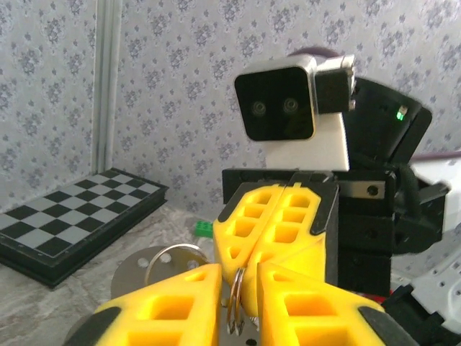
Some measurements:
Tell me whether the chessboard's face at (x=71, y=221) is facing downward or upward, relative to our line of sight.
up
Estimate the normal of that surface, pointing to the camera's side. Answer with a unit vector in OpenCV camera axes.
x=0.21, y=-0.90, z=-0.37
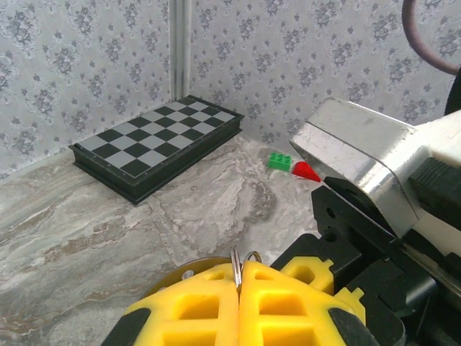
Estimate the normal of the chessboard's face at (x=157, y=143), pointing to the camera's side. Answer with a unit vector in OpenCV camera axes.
x=0.11, y=-0.78, z=-0.61
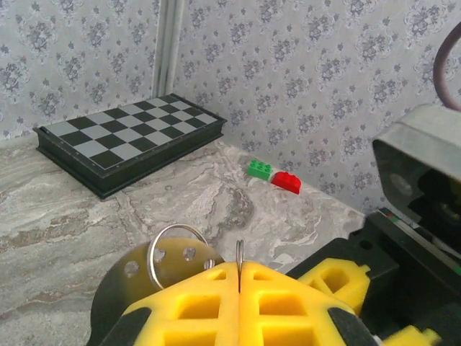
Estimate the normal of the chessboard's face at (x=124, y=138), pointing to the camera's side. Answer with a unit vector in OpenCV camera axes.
x=0.24, y=-0.79, z=-0.56
